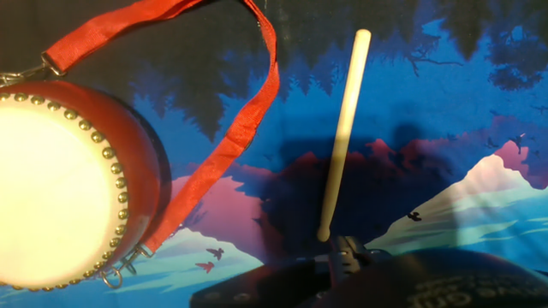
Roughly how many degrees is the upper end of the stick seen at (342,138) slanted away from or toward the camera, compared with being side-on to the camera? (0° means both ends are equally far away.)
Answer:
7° toward the camera
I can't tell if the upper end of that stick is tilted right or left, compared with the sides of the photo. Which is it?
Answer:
Right
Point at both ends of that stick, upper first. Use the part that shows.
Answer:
(364,29) and (322,241)
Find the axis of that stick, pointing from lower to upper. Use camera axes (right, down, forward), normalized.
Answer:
[0.16, -0.97, -0.19]
